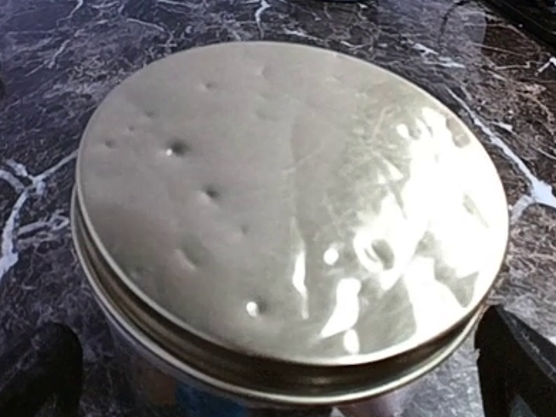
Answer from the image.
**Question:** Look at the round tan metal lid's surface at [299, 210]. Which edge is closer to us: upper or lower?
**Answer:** the lower edge

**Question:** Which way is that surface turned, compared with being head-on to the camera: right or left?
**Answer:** right

